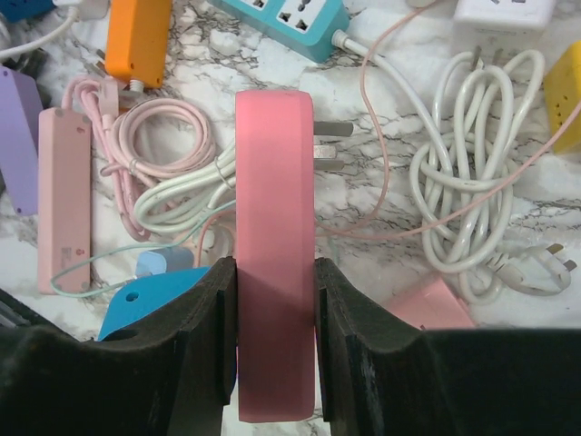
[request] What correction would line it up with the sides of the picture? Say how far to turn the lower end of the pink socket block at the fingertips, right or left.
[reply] turn it left by 2°
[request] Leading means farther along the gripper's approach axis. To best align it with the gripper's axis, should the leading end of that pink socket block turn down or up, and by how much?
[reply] turn it down by 38°
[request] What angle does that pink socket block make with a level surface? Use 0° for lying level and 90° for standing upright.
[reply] 0°
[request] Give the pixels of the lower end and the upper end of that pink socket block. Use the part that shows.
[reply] column 280, row 420 and column 270, row 90
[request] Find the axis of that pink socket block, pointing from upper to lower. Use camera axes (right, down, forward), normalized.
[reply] [0.03, 1.00, -0.05]
